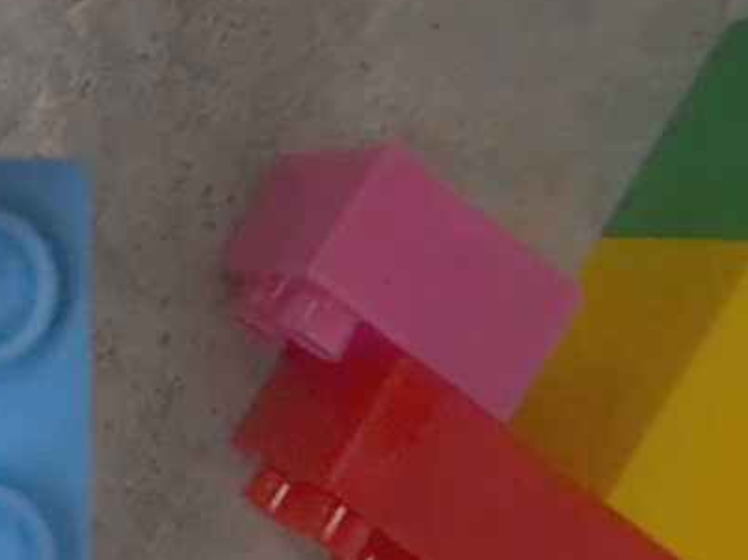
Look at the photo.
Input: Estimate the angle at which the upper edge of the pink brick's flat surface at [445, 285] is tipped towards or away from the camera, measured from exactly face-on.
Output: away by 2°
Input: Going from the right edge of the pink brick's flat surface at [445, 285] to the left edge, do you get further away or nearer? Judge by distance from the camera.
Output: nearer
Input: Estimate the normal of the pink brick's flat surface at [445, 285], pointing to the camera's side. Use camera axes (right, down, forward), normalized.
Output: (0.51, -0.02, -0.86)
